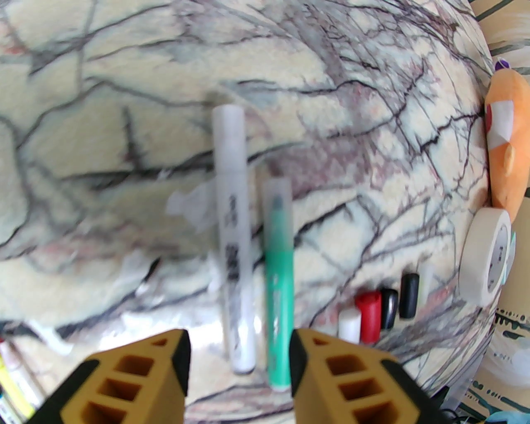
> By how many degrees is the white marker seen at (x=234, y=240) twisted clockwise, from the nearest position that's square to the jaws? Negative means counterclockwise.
-4
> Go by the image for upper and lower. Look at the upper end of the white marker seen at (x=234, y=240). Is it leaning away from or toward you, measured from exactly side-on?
toward me
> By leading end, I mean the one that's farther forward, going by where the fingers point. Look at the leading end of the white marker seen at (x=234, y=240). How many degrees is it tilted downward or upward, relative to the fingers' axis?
67 degrees upward
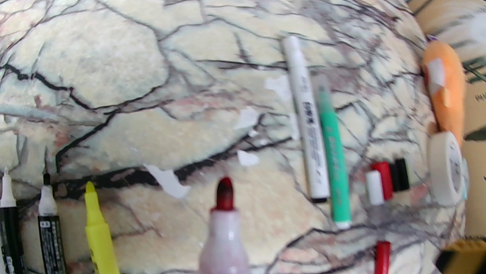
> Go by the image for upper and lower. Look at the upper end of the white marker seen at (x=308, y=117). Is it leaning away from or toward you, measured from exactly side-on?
away from me
